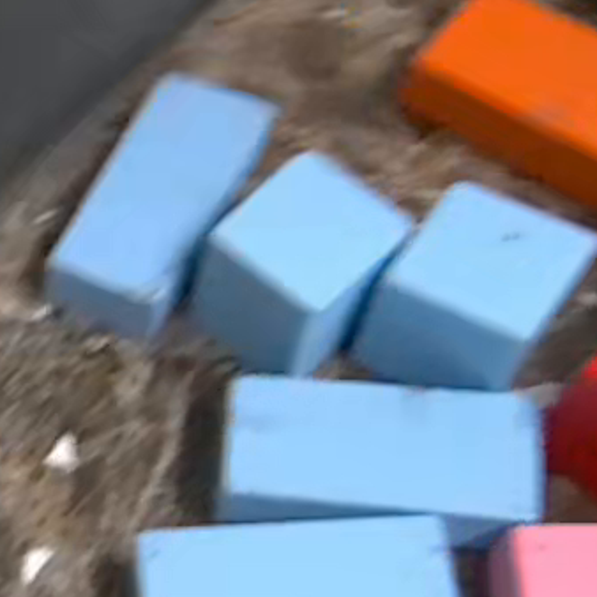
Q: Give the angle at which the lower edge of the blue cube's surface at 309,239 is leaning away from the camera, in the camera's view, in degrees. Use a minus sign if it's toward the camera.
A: -38
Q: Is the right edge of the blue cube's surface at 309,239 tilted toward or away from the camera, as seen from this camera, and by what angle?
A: away by 15 degrees
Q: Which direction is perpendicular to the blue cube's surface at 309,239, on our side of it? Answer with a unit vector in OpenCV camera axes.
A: x=0.20, y=-0.58, z=-0.79
